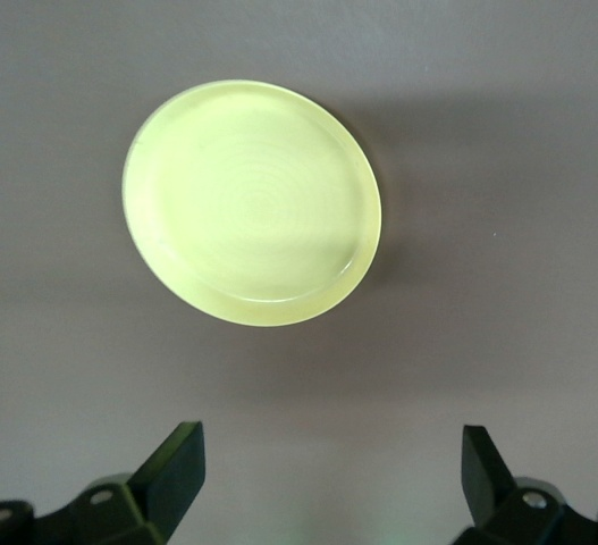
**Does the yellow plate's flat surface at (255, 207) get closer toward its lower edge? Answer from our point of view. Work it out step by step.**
Normal (right, down, forward): (-0.13, 0.43, -0.89)
Result: nope

